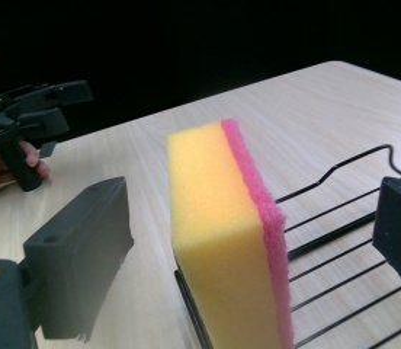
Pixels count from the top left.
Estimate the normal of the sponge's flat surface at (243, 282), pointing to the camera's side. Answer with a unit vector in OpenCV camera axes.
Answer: [0.06, 0.46, -0.89]
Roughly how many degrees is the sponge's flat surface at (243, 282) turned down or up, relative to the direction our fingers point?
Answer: 10 degrees down
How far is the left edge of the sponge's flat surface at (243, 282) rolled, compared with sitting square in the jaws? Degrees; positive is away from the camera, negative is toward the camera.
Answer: -7
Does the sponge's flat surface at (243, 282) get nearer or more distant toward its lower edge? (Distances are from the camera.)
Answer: more distant
